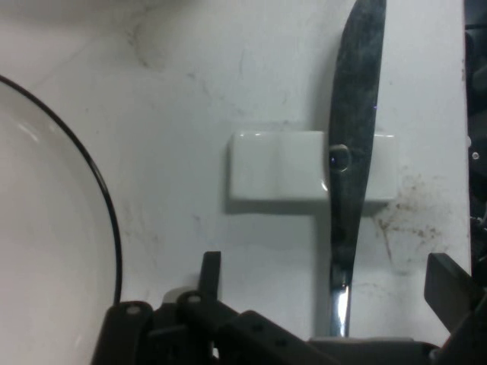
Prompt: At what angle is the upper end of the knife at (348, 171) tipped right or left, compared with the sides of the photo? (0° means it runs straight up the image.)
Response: Right by 4 deg.

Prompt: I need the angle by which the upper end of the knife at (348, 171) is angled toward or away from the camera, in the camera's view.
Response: Toward by 8 deg.

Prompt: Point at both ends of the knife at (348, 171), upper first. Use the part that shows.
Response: (362, 0) and (336, 336)

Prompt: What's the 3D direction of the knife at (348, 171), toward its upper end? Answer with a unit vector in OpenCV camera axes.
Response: x=0.04, y=-0.99, z=-0.16

